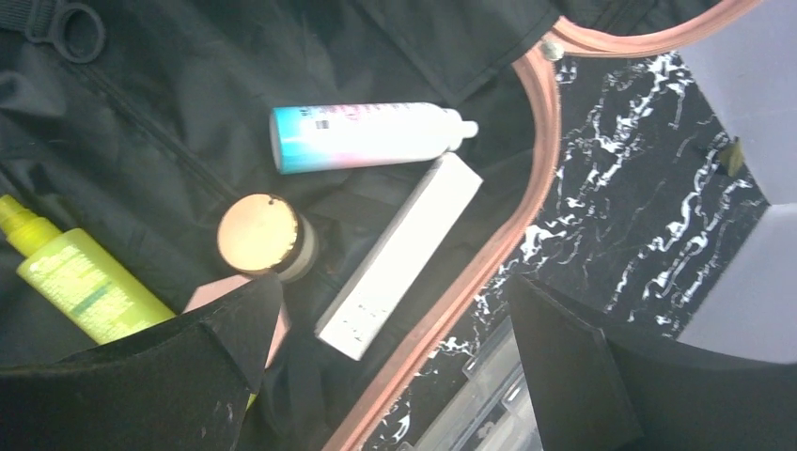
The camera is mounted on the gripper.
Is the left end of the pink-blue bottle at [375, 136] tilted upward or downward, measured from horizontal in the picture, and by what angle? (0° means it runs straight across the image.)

4 degrees down

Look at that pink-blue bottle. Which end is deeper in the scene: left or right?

Right

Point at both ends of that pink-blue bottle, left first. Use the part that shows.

[271, 143] and [477, 128]

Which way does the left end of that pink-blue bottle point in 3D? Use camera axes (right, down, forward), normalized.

(-0.93, 0.14, -0.33)

